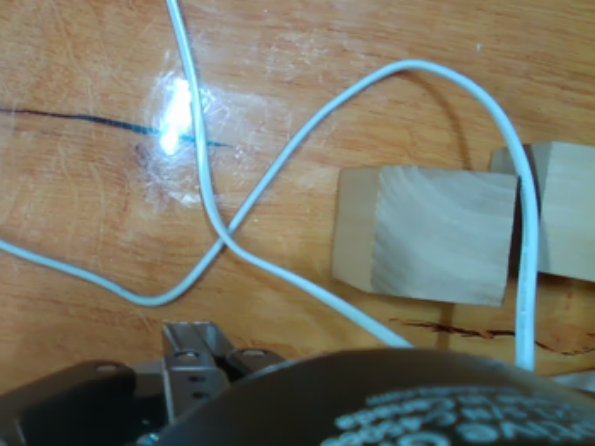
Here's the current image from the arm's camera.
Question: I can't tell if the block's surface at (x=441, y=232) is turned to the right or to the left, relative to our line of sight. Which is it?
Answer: Right

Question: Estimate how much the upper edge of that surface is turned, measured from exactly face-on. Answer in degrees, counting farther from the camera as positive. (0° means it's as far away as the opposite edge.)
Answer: -2

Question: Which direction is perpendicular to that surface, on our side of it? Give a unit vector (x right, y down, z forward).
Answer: x=0.22, y=0.03, z=-0.98

